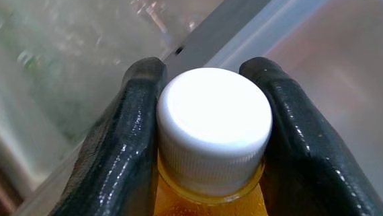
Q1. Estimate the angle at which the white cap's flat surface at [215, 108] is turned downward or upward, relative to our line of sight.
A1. 36° up.

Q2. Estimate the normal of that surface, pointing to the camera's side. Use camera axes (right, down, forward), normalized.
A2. x=0.06, y=-0.59, z=-0.81

